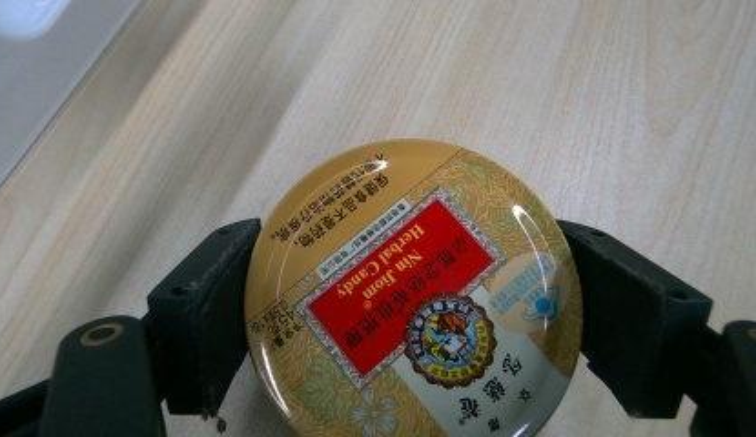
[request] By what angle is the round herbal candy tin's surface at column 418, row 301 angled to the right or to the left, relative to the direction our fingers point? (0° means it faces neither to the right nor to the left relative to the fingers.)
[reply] Left by 1 deg.
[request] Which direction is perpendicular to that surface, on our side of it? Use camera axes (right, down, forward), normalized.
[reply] x=0.01, y=-0.24, z=-0.97
